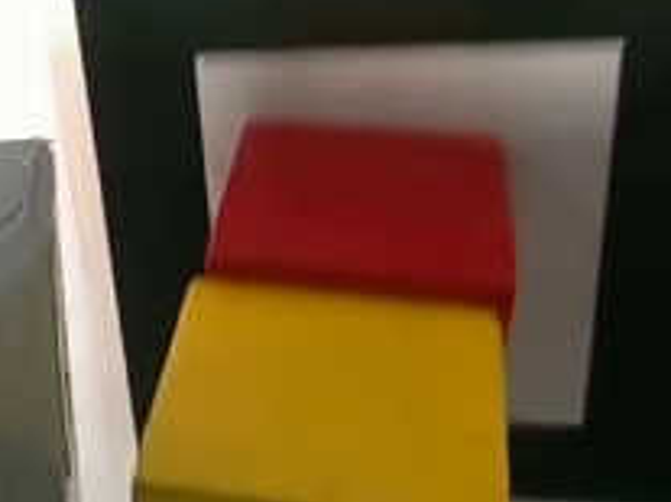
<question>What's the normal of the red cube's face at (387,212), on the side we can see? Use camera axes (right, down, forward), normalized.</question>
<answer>[0.09, -0.82, -0.57]</answer>
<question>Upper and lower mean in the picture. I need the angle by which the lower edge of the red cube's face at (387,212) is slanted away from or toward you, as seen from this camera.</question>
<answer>57 deg toward.</answer>
